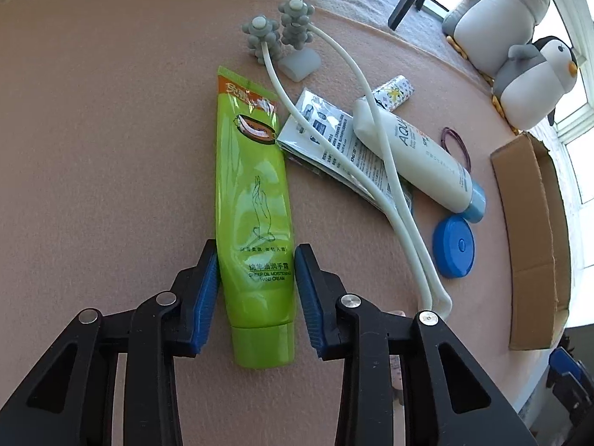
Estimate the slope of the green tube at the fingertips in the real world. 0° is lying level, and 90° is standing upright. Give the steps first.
Ends: upper x=244, y=65; lower x=265, y=368
Axis, lower to upper (right, down, forward): x=-0.12, y=-0.96, z=0.25
Up: x=0.39, y=-0.21, z=-0.90
Result: 4°
